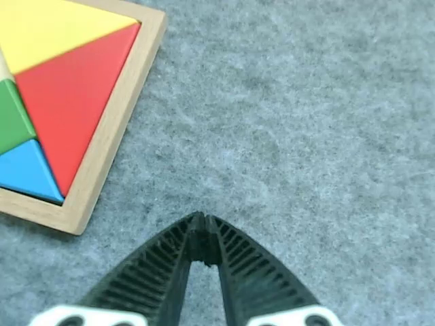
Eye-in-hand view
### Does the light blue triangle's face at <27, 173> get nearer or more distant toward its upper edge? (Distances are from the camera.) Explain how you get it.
Normal (right, down, forward): x=0.00, y=-0.22, z=-0.98
Result: more distant

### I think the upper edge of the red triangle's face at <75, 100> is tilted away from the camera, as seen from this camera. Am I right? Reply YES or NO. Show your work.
Normal (right, down, forward): x=0.03, y=-0.22, z=-0.97
Result: YES

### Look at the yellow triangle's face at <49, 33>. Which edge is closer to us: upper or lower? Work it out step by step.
Normal (right, down, forward): x=0.02, y=-0.24, z=-0.97
Result: lower

